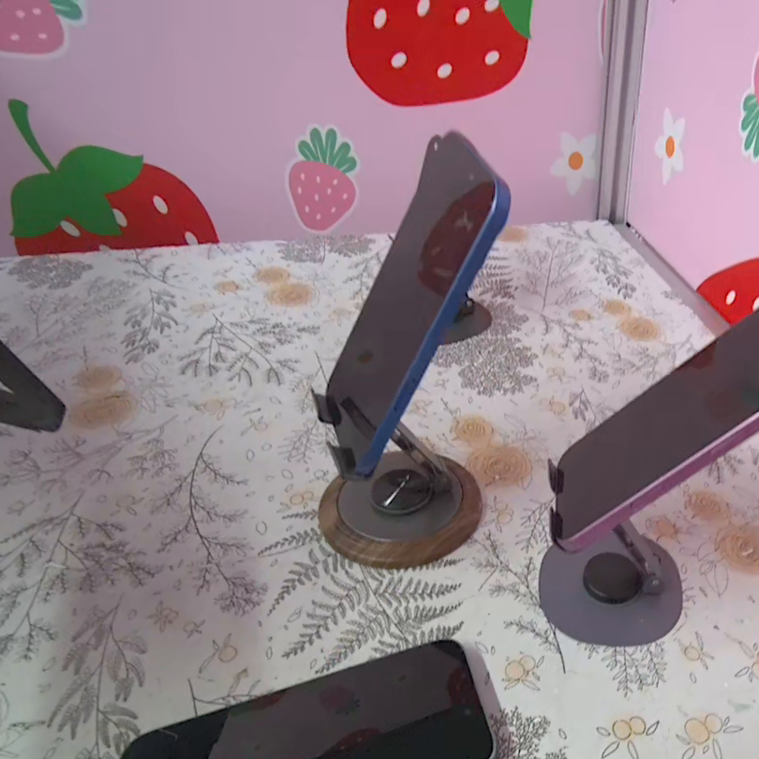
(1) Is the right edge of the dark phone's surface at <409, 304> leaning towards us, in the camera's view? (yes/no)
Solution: Yes.
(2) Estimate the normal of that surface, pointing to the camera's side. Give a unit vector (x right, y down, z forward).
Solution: x=-0.87, y=-0.27, z=-0.42
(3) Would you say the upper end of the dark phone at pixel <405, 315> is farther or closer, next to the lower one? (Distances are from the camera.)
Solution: Closer.
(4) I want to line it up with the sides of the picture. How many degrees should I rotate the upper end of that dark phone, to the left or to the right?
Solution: Turn it 25° to the left.
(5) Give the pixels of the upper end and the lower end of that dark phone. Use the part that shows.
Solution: <481, 150> and <334, 470>
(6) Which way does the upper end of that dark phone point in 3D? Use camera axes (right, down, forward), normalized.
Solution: x=0.42, y=-0.84, z=-0.34
